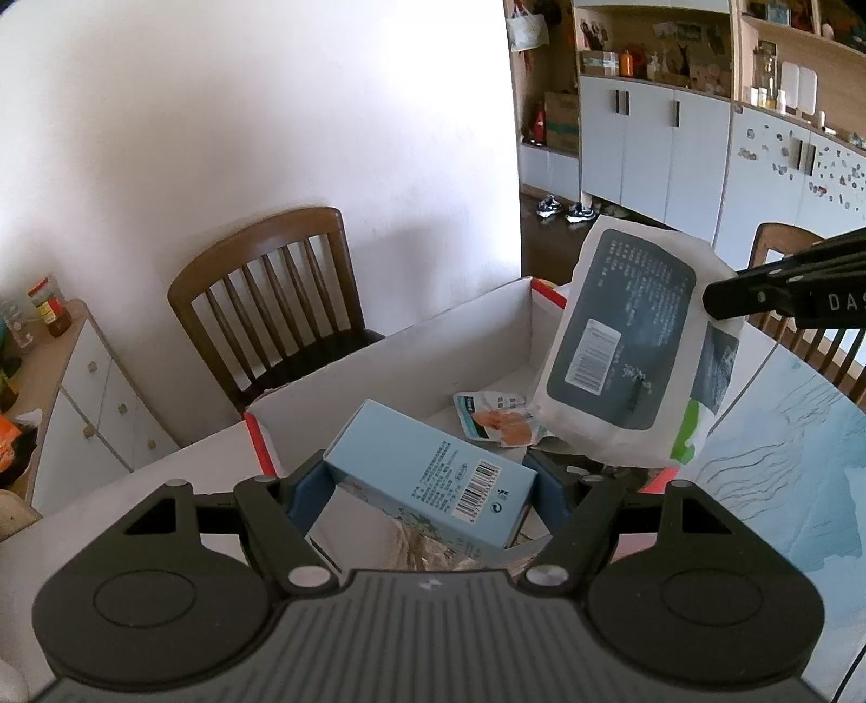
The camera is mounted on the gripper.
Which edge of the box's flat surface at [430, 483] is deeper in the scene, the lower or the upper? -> The upper edge
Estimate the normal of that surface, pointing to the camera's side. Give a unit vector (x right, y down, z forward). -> x=-0.01, y=-0.63, z=-0.77
